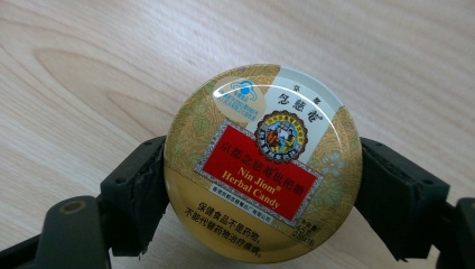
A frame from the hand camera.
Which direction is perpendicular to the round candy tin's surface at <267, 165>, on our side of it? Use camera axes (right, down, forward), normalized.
x=-0.01, y=0.06, z=-1.00
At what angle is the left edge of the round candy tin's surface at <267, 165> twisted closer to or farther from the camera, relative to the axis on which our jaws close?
1 degree farther.
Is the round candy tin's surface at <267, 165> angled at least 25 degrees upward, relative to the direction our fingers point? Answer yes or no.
No.
